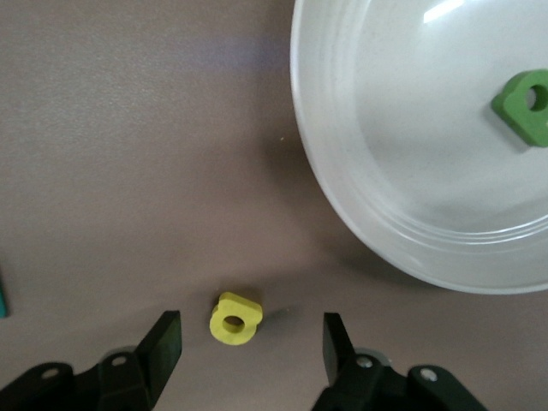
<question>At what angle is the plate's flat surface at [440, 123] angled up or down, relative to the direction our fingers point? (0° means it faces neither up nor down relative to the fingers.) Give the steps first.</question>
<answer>Normal (right, down, forward): [0.06, 0.23, -0.97]
Fingers: [0.00, -0.11, 0.99]
Result: down by 7 degrees</answer>
